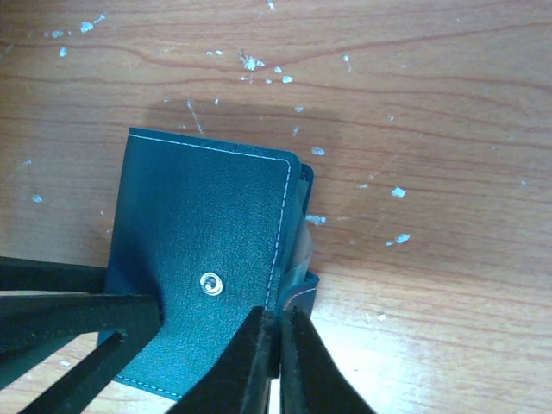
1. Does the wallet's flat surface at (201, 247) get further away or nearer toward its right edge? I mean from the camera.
Nearer
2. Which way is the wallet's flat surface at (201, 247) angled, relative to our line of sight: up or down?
Down
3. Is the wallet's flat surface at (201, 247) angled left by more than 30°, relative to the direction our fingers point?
No
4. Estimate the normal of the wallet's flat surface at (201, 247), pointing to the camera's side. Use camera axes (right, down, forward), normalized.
(-0.28, 0.08, -0.96)
